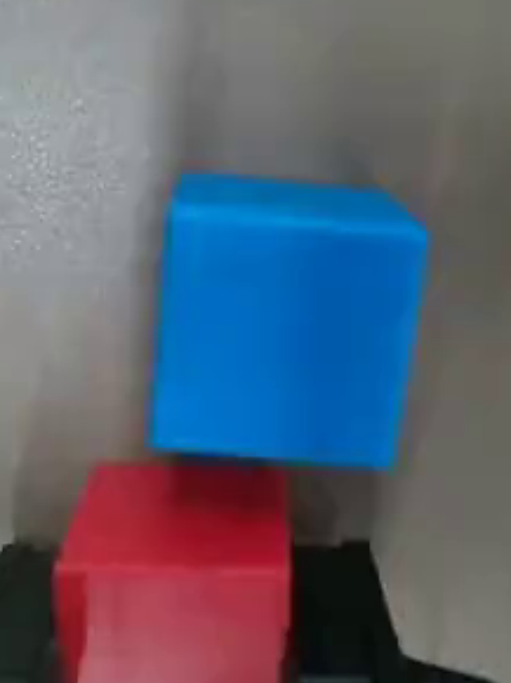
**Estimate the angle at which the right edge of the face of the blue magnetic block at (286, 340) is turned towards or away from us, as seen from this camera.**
away from us by 4°

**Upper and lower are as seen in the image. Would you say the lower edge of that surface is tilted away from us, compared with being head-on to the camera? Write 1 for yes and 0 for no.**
1

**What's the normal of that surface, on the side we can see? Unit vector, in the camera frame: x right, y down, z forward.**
x=0.03, y=0.28, z=-0.96

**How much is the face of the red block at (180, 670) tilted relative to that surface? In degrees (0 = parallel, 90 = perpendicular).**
3°

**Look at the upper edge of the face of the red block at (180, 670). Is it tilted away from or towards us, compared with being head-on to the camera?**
towards us

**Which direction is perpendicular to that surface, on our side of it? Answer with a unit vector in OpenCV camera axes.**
x=-0.01, y=0.27, z=-0.96

